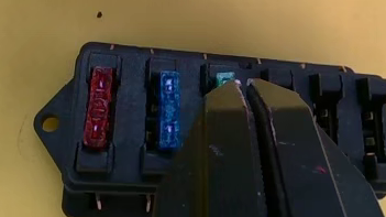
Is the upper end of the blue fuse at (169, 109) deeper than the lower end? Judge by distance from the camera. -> Yes
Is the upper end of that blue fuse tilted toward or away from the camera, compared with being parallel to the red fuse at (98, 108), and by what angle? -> 3 degrees away
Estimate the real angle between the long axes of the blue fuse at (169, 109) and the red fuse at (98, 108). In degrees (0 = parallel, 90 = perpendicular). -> 5 degrees
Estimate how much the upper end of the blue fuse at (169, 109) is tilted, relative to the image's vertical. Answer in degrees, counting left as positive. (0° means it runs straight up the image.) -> 0
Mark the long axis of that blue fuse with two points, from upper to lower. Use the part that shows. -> (169, 71) and (169, 149)
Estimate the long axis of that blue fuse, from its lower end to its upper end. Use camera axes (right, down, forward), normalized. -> x=-0.02, y=-0.96, z=0.28
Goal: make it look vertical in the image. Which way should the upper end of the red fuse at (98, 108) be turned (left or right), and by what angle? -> Turn it 8 degrees left
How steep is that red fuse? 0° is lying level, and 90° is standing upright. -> 3 degrees
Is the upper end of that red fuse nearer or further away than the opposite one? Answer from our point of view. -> Further away
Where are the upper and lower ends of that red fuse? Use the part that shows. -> (104, 67) and (93, 150)
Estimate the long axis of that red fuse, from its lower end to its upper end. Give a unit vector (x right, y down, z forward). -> x=0.06, y=-0.97, z=0.24
